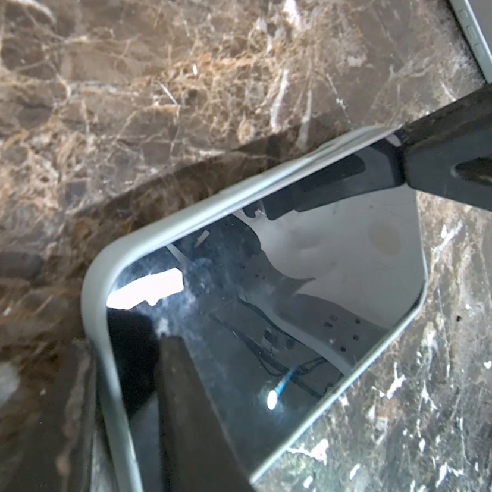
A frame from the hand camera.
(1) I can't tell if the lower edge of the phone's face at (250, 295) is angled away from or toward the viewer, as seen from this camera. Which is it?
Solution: away
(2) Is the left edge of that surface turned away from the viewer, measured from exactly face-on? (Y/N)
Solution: N
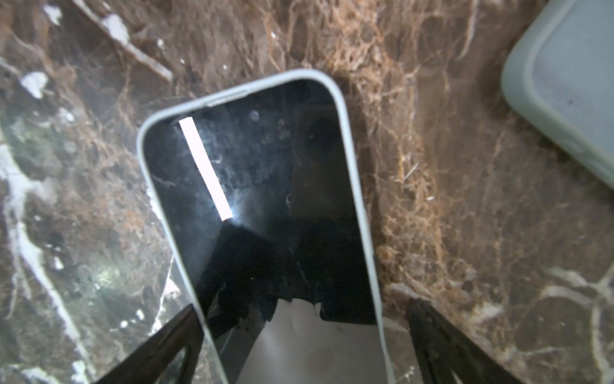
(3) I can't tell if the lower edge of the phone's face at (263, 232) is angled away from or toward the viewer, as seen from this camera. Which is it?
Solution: away
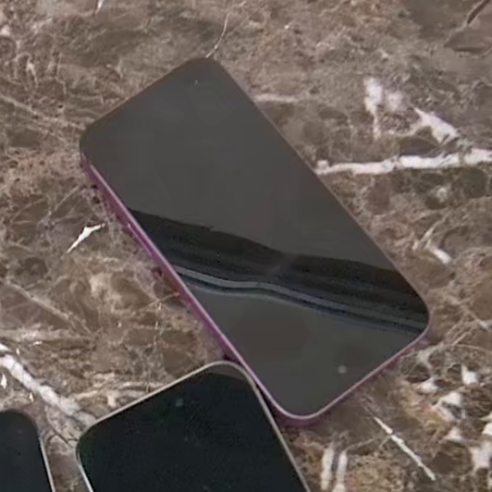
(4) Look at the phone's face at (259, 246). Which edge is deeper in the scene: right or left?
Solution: right
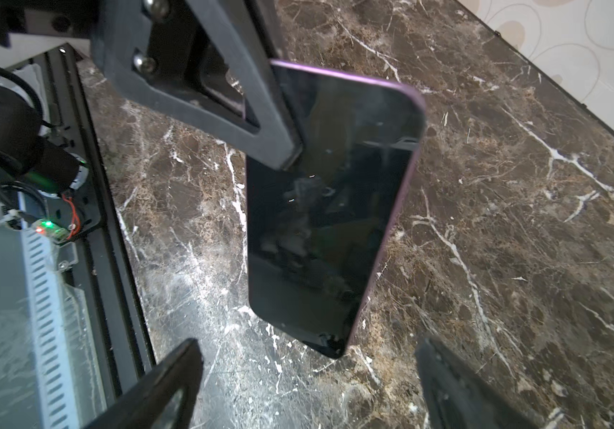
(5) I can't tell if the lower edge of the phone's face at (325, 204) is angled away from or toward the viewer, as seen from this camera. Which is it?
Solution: away
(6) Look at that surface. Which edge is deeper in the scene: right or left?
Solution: left
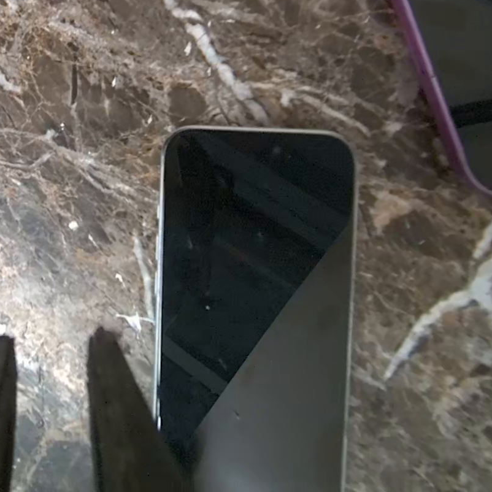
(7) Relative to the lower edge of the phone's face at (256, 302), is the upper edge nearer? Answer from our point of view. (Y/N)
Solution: Y
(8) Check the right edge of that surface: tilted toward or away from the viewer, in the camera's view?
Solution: away
